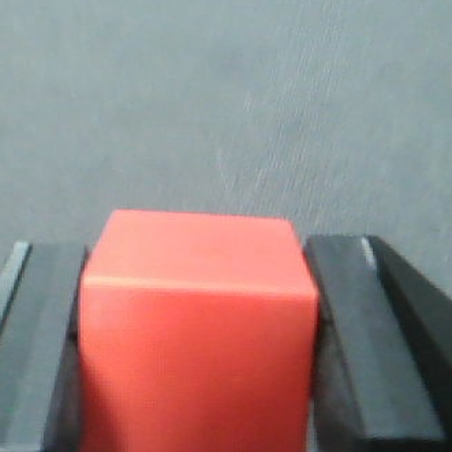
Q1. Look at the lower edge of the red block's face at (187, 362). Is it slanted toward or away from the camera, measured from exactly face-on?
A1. Away from the camera

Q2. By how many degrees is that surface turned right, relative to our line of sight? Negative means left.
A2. 0

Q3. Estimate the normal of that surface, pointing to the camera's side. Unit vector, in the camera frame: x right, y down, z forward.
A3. x=0.06, y=0.34, z=-0.94

